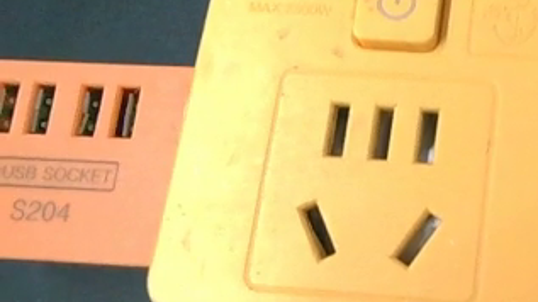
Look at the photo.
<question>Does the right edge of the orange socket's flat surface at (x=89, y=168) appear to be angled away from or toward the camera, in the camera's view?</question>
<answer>Toward.</answer>
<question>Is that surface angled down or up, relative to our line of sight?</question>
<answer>Up.</answer>
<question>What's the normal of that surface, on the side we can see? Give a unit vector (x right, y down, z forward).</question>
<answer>[-0.41, -0.24, -0.88]</answer>
